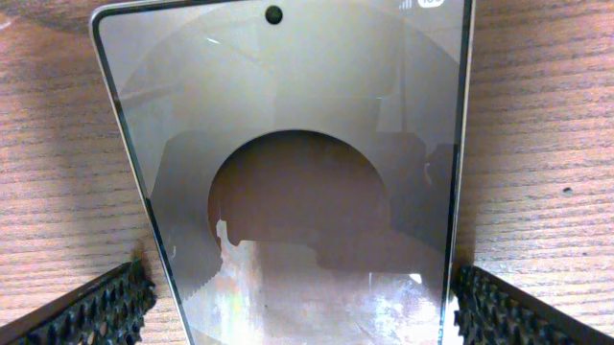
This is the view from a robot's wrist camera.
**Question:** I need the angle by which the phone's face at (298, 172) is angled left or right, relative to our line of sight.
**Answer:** 3 deg left.

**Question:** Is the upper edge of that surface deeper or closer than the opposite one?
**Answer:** Closer.

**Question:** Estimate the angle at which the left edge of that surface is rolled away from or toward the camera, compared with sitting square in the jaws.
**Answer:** 1 deg away from the camera.

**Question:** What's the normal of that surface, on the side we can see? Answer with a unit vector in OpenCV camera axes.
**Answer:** x=-0.03, y=0.41, z=-0.91

